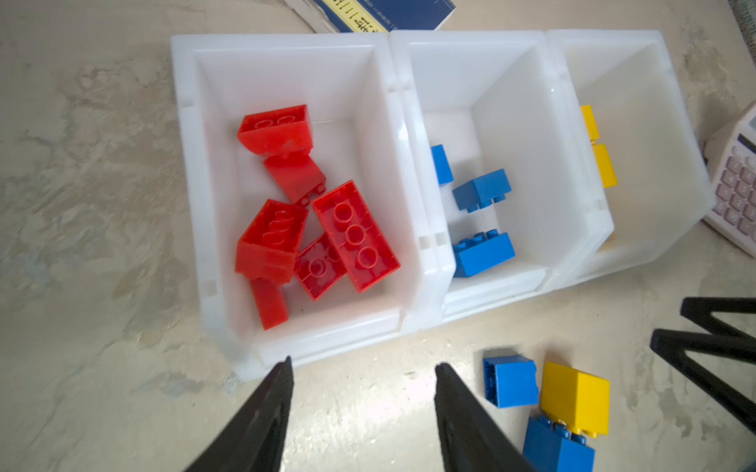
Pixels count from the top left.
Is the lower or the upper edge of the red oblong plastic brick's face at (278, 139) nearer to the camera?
Upper

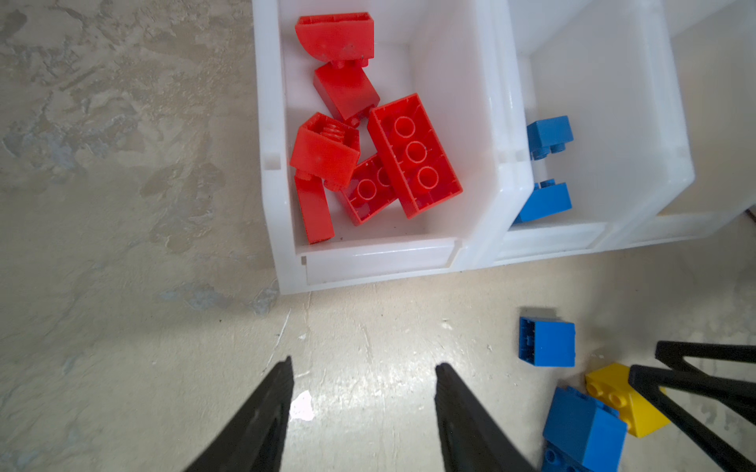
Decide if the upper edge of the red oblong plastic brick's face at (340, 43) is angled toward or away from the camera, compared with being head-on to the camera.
Toward

